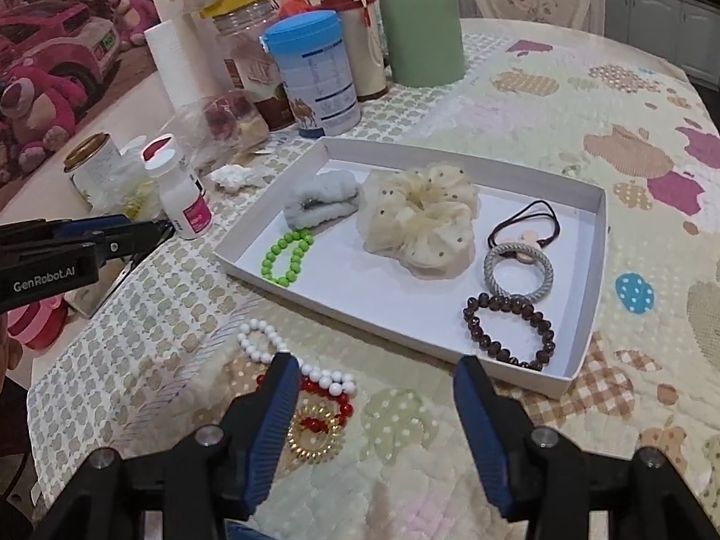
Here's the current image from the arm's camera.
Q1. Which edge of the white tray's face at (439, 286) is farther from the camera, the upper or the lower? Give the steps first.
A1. Normal (right, down, forward): (-0.21, -0.63, -0.75)
Result: Upper.

